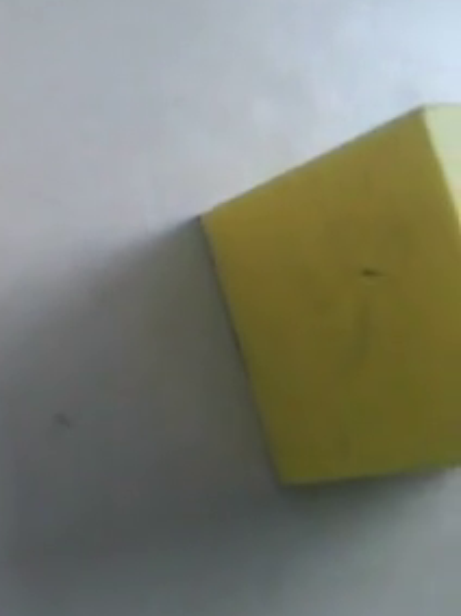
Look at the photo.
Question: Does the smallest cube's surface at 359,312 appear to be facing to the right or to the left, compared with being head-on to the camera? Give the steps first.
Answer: Normal (right, down, forward): (-0.74, 0.09, -0.67)
Result: left

